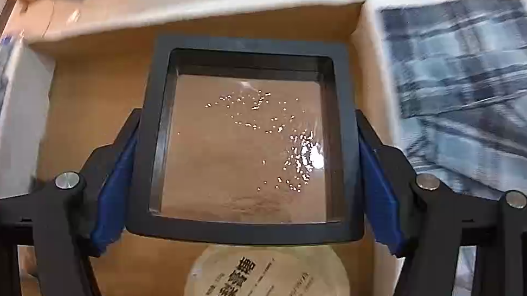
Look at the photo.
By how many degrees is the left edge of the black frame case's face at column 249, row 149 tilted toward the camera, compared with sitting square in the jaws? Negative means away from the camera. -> -2
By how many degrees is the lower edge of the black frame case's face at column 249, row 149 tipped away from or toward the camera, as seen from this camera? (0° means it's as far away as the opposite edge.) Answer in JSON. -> {"direction": "toward", "degrees": 17}
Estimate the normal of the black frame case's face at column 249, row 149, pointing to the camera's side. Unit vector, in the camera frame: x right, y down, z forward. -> [0.02, -0.29, -0.96]
